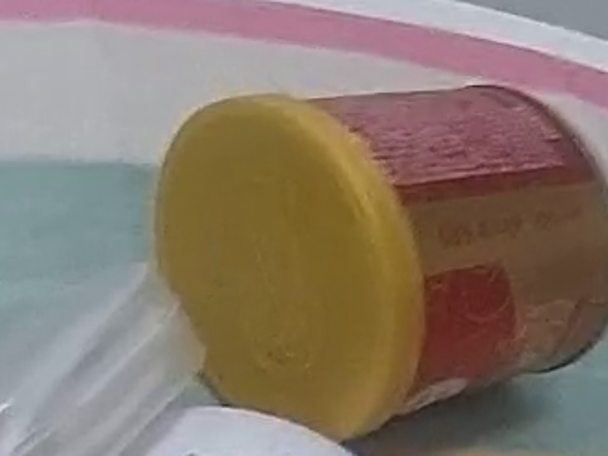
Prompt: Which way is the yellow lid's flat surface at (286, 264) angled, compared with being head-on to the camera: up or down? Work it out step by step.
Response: Normal (right, down, forward): [-0.70, 0.17, -0.69]
Result: Down

